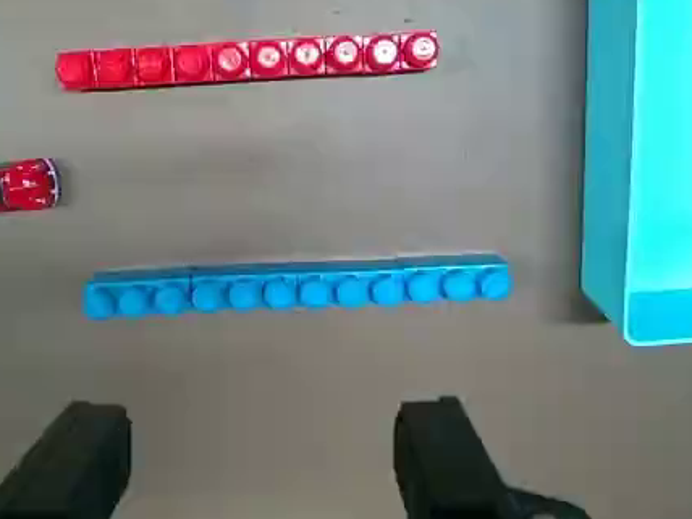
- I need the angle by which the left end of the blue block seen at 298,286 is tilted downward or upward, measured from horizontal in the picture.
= 2° down
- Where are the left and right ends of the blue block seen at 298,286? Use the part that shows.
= 84,295 and 509,277
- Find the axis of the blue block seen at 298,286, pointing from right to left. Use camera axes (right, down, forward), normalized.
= x=-0.99, y=0.04, z=-0.10
